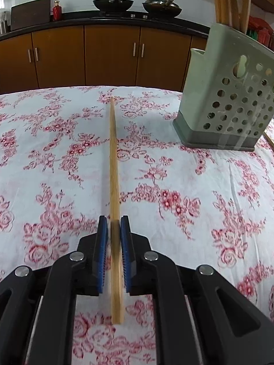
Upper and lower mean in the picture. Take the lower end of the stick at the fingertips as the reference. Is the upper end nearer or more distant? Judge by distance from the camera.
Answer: more distant
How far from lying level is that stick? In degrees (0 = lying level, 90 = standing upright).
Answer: 2 degrees
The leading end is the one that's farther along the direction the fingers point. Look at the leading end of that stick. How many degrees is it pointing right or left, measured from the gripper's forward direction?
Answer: left by 1 degree
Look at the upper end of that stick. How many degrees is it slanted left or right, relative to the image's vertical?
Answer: left by 1 degree
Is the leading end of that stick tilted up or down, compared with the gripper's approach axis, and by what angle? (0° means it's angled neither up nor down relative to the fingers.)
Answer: up by 34 degrees
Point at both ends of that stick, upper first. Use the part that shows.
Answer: (112,97) and (117,324)
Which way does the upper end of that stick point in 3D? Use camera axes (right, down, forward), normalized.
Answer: [-0.10, -0.78, 0.62]
